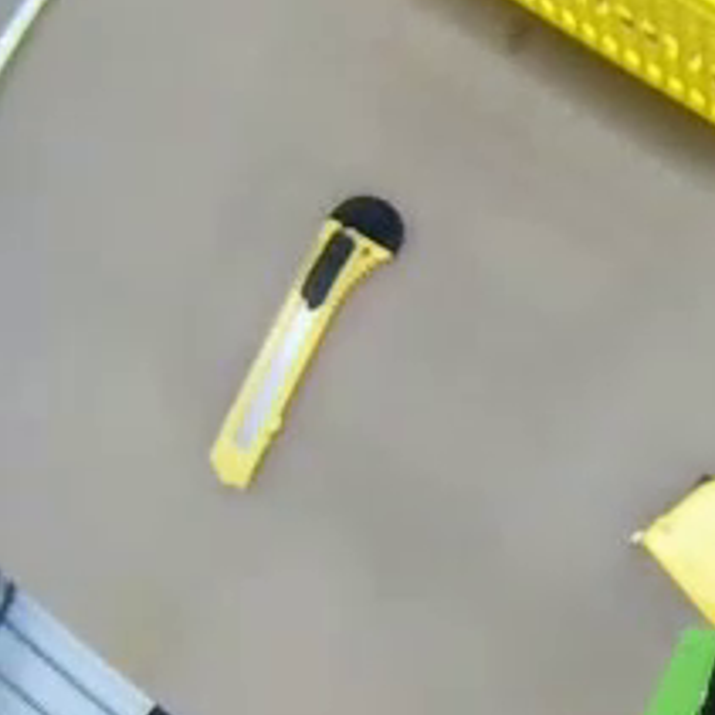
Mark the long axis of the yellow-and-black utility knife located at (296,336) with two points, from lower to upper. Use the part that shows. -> (221,480) and (377,196)
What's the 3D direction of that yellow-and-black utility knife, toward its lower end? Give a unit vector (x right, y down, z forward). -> (-0.51, 0.86, -0.02)
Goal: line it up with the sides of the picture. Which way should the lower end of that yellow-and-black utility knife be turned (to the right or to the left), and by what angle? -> Turn it right by 29°.
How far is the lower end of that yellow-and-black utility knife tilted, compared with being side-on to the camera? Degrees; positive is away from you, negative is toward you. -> 0
